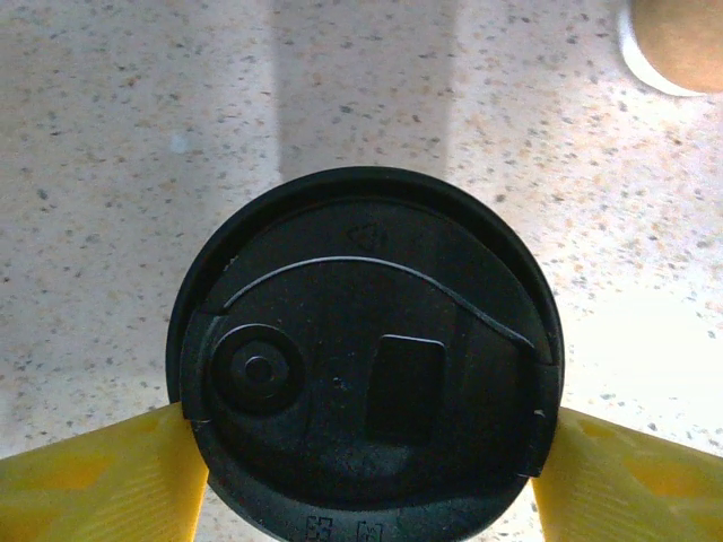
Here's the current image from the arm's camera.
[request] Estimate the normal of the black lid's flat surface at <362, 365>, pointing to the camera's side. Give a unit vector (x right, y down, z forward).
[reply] x=-0.02, y=0.00, z=-1.00
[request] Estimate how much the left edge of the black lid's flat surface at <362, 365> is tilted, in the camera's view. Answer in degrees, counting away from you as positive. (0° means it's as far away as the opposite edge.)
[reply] 1
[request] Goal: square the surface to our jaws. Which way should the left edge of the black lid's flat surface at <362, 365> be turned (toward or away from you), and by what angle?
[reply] 0°
